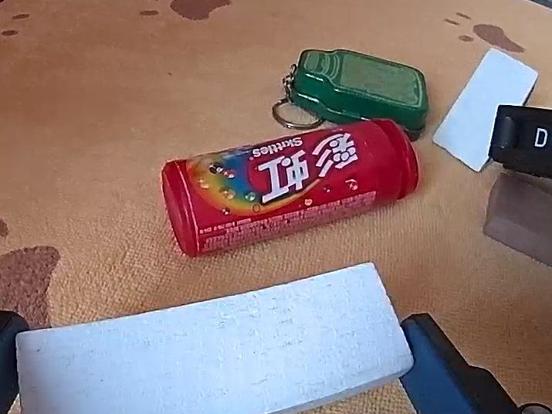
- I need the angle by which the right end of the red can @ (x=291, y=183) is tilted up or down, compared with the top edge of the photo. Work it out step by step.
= Ends: right (x=414, y=152); left (x=167, y=214)
Result: Up by 14°
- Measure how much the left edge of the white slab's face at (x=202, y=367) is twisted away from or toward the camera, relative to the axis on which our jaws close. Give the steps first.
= Normal (right, down, forward): [0.12, -0.56, -0.82]
Line between the fingertips: [0.99, 0.00, 0.15]
Result: 0°
